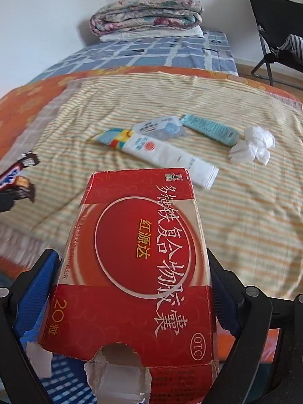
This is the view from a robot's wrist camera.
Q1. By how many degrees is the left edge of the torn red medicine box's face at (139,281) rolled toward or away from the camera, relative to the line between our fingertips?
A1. Away by 8 degrees.

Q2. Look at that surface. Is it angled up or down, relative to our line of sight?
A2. Up.

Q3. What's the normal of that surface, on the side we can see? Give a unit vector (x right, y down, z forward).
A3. (-0.05, -0.73, -0.68)

